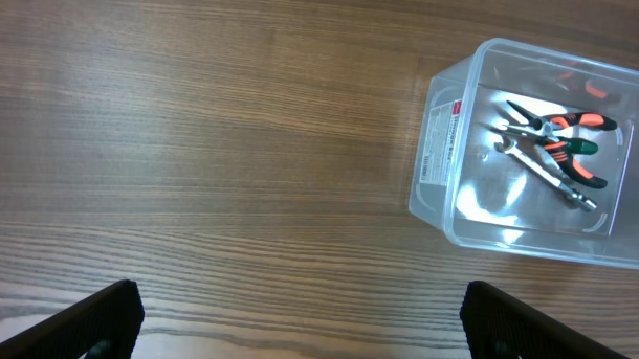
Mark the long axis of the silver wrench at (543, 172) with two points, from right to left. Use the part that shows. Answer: (594, 210) and (499, 140)
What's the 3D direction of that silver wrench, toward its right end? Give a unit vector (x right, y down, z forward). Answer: x=0.83, y=0.52, z=0.21
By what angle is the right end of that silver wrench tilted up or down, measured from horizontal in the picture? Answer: 36 degrees down
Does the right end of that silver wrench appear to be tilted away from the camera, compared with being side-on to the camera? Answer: yes
